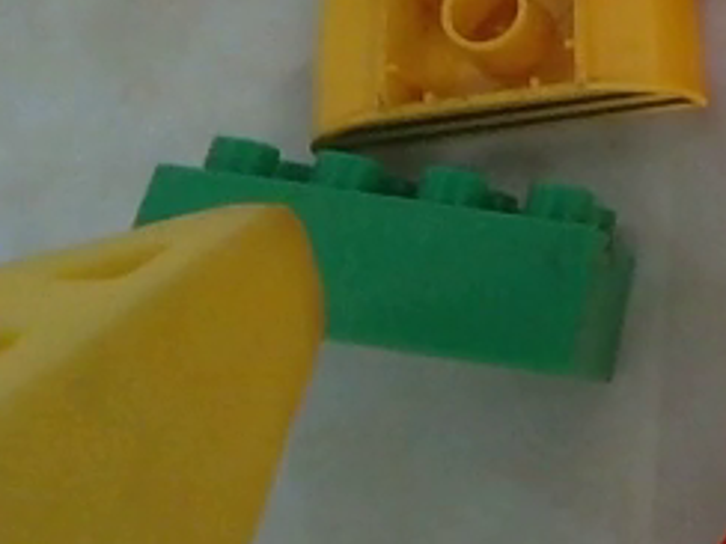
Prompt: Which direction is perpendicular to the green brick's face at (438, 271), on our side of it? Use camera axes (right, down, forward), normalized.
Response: (-0.37, -0.07, -0.93)

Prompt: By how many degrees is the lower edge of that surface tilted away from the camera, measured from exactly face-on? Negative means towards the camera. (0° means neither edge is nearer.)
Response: -4

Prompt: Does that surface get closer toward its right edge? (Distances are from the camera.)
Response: Yes

